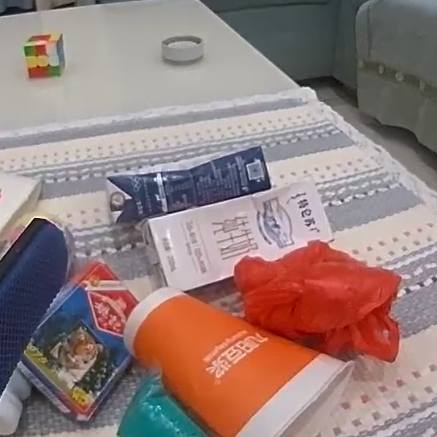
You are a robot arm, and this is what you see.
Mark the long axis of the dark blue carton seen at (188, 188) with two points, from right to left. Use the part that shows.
(267, 168) and (108, 206)

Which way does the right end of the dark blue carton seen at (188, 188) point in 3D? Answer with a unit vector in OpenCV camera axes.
[0.95, -0.26, 0.19]

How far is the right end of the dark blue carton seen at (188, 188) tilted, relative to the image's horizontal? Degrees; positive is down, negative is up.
-13

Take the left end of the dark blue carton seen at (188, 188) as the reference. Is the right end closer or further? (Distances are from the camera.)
Further.

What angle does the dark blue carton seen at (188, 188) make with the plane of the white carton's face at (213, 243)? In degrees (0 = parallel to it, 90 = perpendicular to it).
14°.

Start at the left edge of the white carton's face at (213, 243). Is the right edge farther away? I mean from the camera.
Yes.

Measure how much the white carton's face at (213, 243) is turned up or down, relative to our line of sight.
8° up.

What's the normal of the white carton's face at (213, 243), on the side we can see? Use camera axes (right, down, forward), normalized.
[0.39, -0.17, -0.91]

